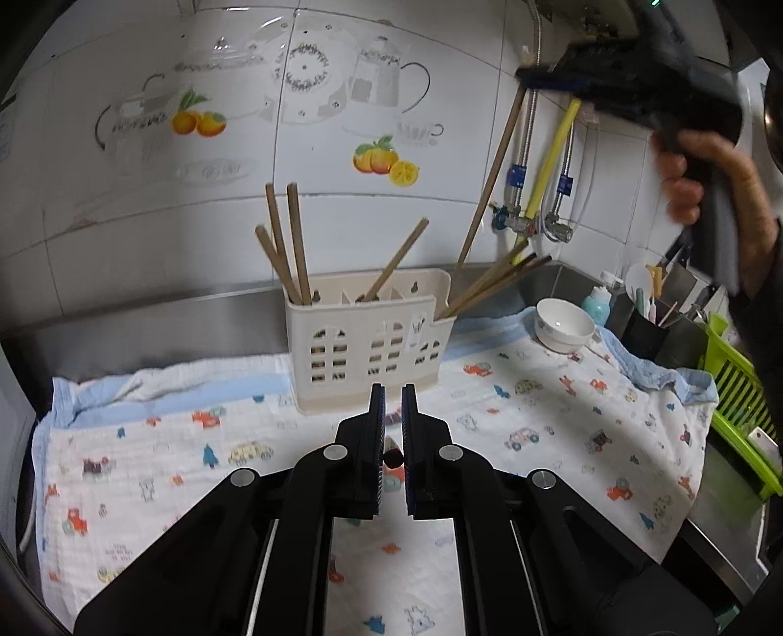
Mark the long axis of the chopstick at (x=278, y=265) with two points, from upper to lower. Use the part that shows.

(x=257, y=225) and (x=300, y=305)

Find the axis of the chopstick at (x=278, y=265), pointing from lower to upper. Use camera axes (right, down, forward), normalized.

x=-0.14, y=-0.59, z=-0.80

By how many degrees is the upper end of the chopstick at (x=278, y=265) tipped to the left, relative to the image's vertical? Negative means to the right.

28

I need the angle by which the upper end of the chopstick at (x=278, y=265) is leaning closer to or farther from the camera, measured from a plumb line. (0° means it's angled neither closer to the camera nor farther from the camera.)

closer by 18°

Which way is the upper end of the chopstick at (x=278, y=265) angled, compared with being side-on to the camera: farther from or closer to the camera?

closer

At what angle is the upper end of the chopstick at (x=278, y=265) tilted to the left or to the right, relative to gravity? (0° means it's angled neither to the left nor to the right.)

left by 22°

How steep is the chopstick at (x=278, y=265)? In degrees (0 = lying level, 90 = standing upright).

63°

